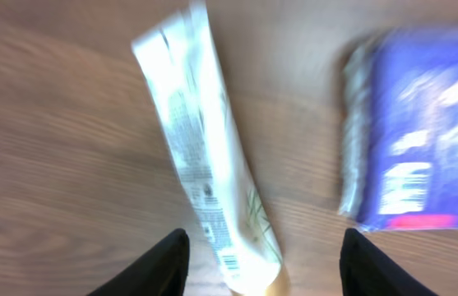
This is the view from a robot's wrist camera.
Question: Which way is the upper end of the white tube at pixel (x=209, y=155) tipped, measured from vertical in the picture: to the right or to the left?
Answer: to the left

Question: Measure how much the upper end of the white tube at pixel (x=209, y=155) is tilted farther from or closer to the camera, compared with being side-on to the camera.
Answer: 7 deg closer to the camera

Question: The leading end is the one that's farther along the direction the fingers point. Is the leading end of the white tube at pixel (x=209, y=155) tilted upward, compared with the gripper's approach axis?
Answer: yes

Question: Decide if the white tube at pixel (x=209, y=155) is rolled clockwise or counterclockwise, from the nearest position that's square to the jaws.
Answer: counterclockwise

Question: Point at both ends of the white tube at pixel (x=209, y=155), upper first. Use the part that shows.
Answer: (x=157, y=12) and (x=260, y=291)

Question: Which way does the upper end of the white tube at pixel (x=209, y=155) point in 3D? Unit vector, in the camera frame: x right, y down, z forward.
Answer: (-0.33, -0.94, -0.09)

